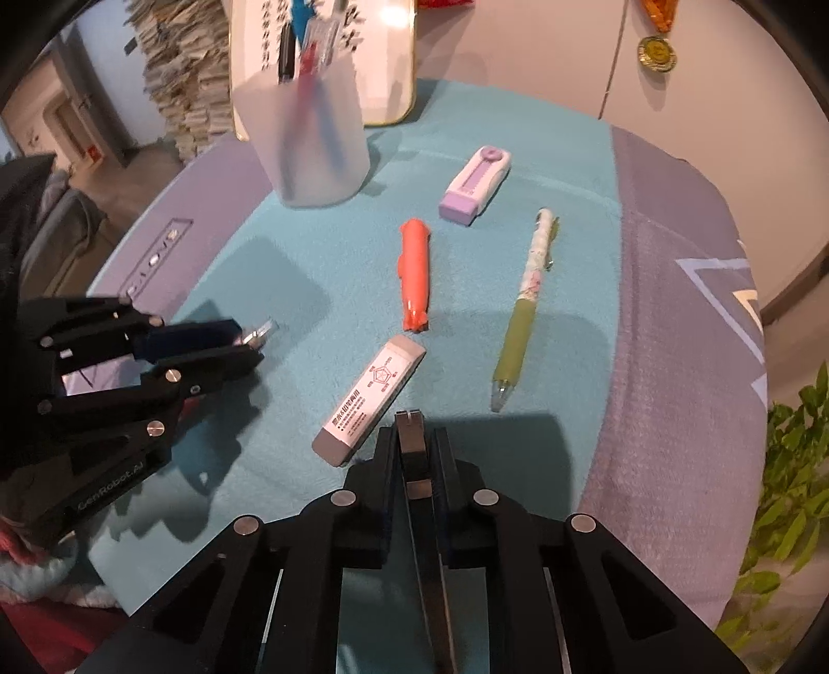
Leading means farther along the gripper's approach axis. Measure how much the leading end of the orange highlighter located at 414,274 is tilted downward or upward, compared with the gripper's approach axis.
Up by 54°
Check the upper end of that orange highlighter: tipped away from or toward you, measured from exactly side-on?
Away
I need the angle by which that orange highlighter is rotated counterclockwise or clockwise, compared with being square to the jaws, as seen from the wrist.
CW by 1°
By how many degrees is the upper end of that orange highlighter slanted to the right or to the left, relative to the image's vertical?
Right by 1°
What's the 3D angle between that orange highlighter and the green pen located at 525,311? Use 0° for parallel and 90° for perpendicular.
21°
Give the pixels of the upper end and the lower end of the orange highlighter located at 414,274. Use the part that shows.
415,219 and 413,331
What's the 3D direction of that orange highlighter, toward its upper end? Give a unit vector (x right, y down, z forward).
(0.02, -0.91, 0.41)
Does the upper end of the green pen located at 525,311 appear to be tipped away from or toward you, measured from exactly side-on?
Away
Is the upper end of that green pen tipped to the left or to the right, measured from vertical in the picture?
Right
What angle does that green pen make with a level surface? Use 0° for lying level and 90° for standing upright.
1°
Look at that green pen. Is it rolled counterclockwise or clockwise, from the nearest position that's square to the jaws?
CW
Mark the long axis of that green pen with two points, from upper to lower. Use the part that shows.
548,209 and 494,412
